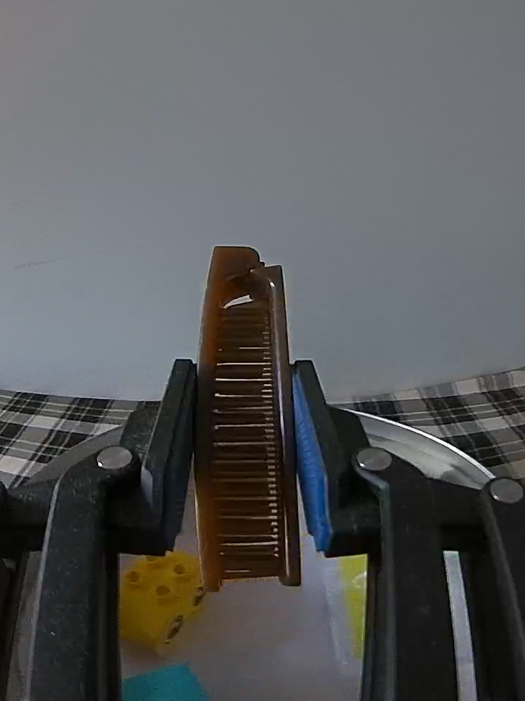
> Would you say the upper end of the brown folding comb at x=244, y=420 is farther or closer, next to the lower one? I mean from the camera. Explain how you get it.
Ends: upper x=247, y=246; lower x=240, y=591
Axis, lower to upper (right, down, forward): x=-0.01, y=-0.87, z=0.49
Result: Farther.
